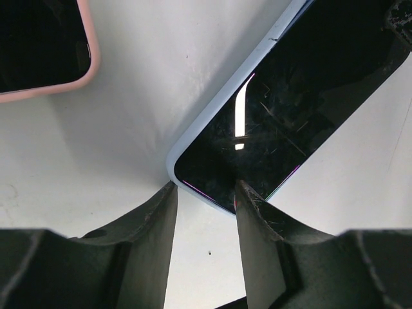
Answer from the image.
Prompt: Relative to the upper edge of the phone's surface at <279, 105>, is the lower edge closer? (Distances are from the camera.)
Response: no

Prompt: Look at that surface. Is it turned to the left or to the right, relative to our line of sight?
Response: right

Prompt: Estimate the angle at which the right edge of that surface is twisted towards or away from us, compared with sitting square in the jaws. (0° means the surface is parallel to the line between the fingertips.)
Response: away by 18 degrees

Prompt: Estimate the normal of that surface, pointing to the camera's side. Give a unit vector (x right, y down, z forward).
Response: x=0.30, y=0.42, z=-0.86

